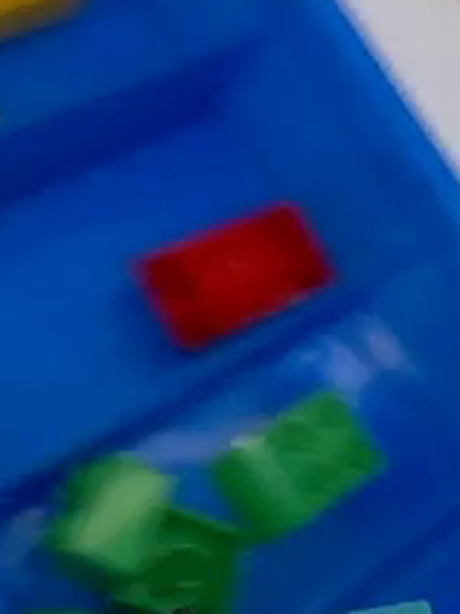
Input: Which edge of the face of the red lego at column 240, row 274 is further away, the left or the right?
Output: the right edge
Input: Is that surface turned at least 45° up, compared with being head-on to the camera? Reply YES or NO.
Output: NO
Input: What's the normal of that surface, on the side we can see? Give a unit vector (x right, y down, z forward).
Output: [0.37, -0.35, -0.86]
